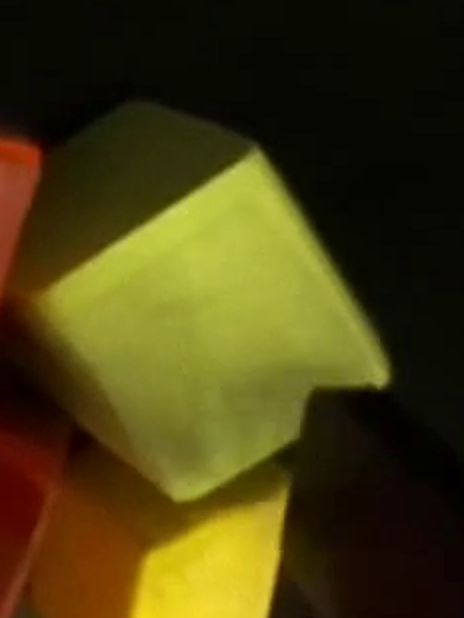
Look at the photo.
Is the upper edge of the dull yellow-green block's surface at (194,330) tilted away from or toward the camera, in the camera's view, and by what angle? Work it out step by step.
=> Normal (right, down, forward): [0.45, 0.29, -0.85]
Result: 19° toward
